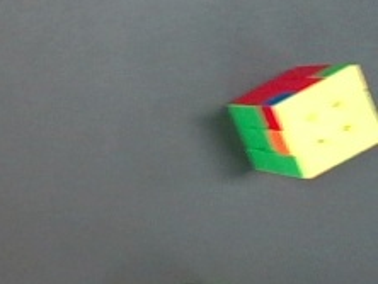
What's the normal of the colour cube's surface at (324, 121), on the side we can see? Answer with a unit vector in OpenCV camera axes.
x=0.44, y=0.08, z=-0.90

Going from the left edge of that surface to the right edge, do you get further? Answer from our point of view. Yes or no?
Yes

